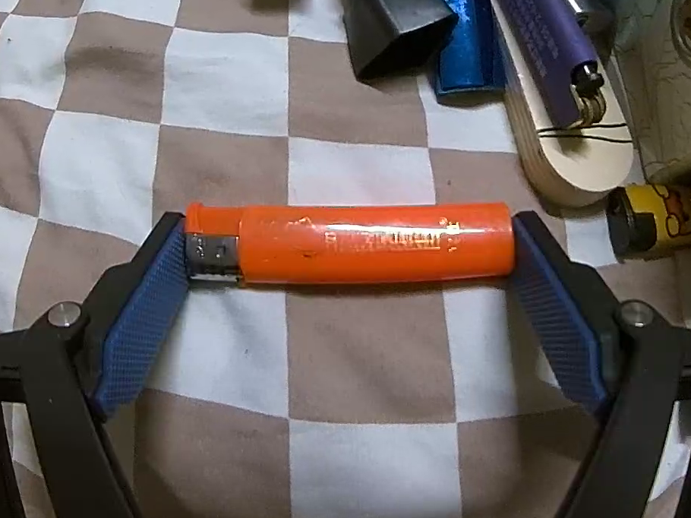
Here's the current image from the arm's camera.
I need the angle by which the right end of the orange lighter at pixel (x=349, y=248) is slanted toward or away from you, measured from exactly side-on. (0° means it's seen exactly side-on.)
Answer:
away by 1°
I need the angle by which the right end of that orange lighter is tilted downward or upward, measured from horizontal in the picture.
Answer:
up by 1°
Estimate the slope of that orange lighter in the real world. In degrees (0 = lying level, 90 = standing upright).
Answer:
2°
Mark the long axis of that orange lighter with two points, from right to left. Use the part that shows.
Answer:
(x=515, y=239) and (x=183, y=243)
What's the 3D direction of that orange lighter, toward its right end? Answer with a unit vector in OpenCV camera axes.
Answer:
[1.00, -0.01, 0.00]
